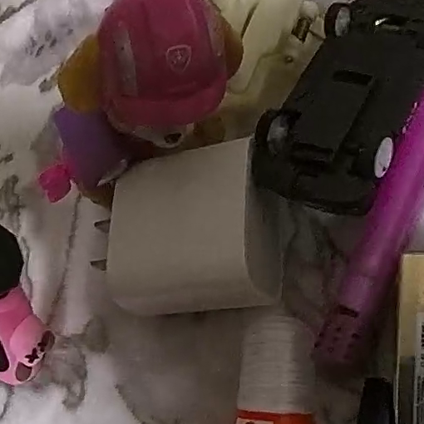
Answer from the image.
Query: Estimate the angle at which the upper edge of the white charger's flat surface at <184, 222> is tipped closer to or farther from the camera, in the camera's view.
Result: 21° farther.
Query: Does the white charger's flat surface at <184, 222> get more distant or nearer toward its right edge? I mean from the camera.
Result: Nearer.
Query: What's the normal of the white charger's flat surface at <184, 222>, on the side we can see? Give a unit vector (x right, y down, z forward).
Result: (-0.46, -0.33, -0.83)
